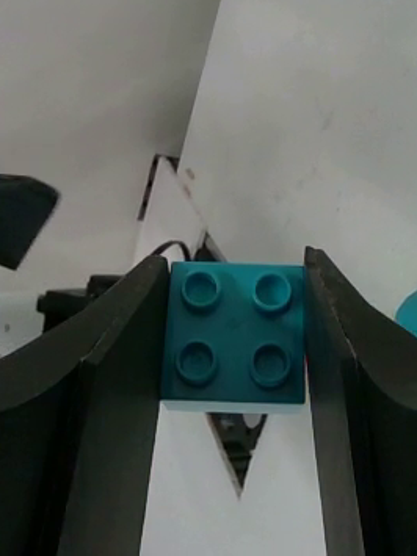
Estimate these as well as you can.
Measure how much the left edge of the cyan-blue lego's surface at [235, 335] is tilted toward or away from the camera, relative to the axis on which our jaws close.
Toward the camera by 4 degrees
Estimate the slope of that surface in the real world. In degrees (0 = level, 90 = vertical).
66 degrees
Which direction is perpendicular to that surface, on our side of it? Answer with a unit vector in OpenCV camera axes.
[-0.03, -0.19, -0.98]
